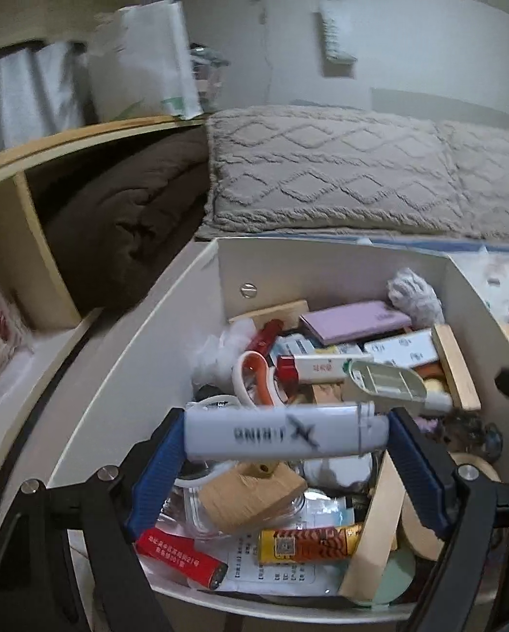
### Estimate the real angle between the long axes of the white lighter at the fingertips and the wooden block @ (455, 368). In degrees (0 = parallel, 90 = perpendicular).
82 degrees

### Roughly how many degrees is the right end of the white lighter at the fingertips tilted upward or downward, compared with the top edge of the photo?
upward by 3 degrees

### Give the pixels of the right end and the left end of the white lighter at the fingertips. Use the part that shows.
(388, 425) and (184, 435)

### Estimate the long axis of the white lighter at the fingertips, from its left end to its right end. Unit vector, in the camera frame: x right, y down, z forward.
x=1.00, y=-0.04, z=-0.07

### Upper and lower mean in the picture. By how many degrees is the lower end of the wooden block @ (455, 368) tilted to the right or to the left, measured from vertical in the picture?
to the right by 20 degrees

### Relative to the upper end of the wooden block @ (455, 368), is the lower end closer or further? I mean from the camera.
closer

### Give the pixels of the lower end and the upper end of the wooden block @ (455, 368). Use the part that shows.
(470, 414) and (437, 323)

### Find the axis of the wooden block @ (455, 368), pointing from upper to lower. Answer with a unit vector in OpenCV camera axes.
x=-0.17, y=0.62, z=-0.76

